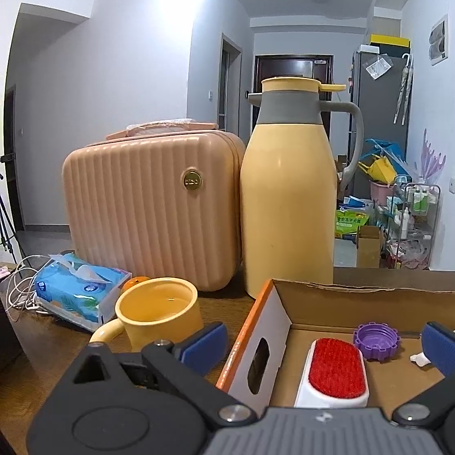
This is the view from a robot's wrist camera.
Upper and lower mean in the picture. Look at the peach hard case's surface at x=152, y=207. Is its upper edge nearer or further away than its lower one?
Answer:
nearer
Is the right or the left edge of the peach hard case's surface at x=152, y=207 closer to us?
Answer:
the right edge
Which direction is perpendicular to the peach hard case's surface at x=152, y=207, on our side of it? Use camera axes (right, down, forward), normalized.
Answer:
[-0.25, 0.31, -0.92]
